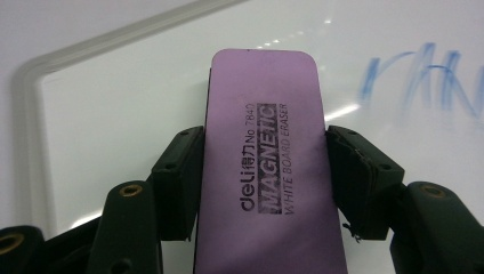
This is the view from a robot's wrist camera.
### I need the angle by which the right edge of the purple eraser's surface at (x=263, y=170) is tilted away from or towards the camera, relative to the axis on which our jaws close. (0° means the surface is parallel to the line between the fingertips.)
Away from the camera by 2°

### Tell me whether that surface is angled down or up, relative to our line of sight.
Up

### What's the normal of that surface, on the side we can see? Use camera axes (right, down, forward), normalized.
(0.03, -0.42, -0.91)

